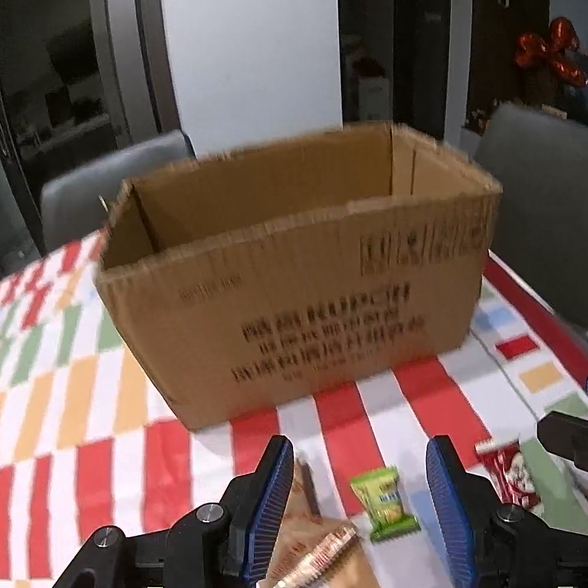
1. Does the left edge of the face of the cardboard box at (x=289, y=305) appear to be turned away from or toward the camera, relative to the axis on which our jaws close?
toward
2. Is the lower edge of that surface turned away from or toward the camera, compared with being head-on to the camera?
away
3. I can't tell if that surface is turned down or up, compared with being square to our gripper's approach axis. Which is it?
down
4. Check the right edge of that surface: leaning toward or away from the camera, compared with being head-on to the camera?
away
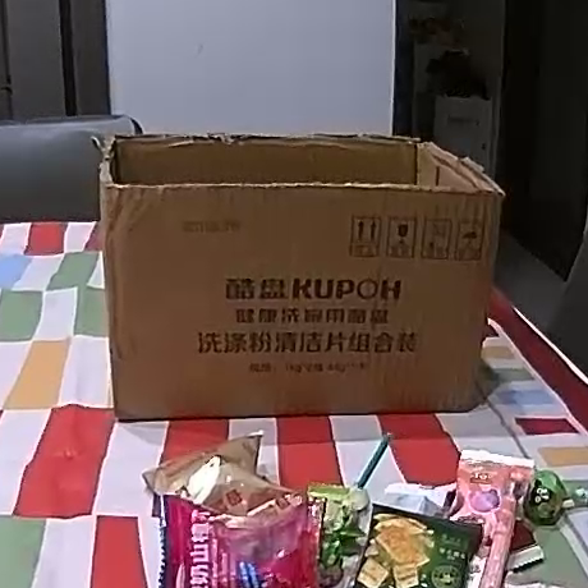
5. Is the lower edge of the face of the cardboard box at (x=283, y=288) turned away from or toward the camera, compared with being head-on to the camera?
away
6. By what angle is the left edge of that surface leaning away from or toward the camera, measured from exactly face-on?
toward by 9°
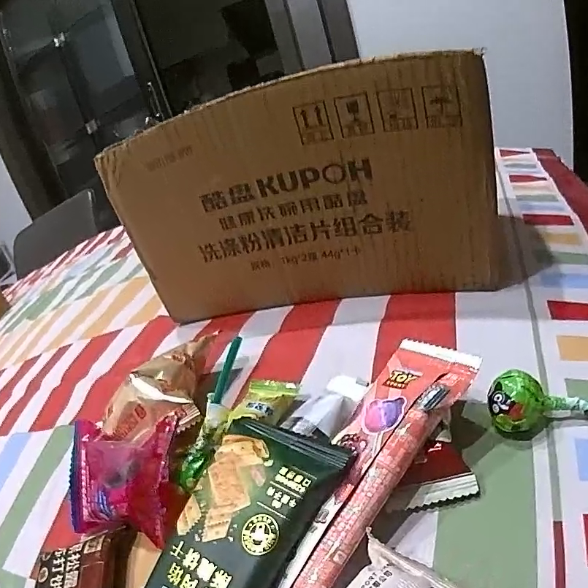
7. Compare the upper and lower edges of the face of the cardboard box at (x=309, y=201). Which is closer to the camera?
upper
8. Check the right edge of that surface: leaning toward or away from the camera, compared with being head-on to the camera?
toward
